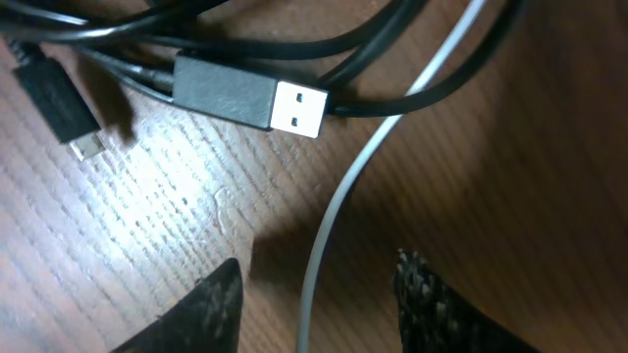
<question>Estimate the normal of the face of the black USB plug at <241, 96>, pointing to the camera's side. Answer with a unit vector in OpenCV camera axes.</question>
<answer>(-0.14, 0.25, -0.96)</answer>
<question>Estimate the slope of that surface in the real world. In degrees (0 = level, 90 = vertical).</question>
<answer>6 deg</answer>
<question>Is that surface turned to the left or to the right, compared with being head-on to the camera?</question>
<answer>To the left</answer>
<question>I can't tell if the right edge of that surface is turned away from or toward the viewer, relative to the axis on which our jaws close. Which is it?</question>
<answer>Toward the viewer</answer>
